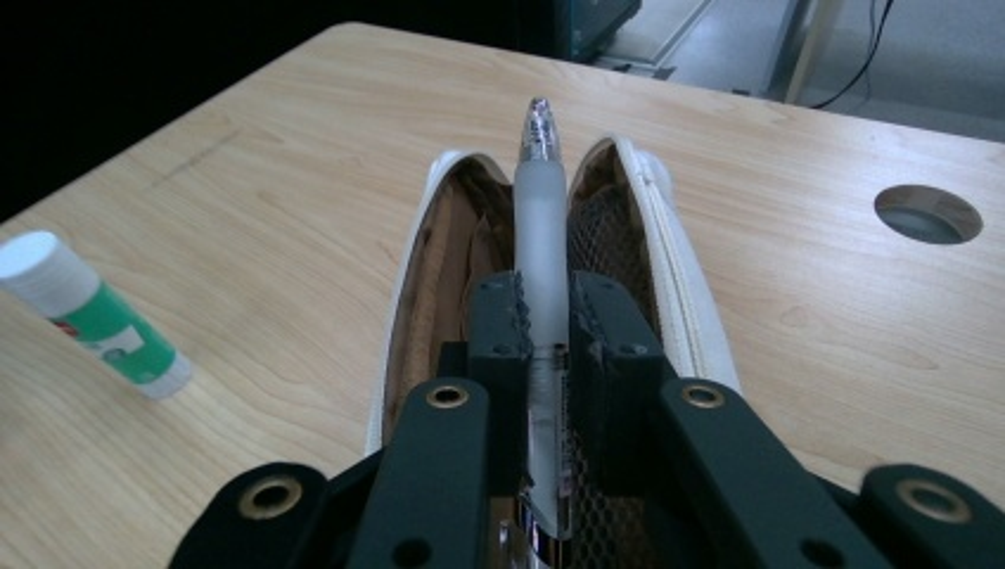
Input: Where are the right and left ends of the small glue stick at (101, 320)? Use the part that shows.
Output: (176, 390) and (13, 239)
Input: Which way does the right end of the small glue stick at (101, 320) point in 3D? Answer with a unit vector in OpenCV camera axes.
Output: [0.08, 0.67, 0.74]
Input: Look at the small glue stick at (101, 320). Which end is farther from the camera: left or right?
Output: The right end.
